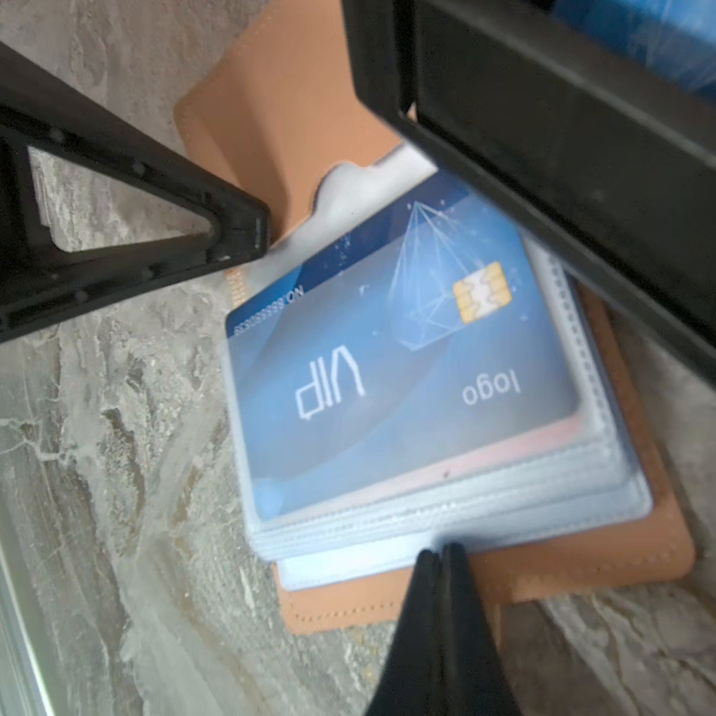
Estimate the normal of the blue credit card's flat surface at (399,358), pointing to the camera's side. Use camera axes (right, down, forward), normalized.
x=-0.63, y=-0.04, z=-0.78
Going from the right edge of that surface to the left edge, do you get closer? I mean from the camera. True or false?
false
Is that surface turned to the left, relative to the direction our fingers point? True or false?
true
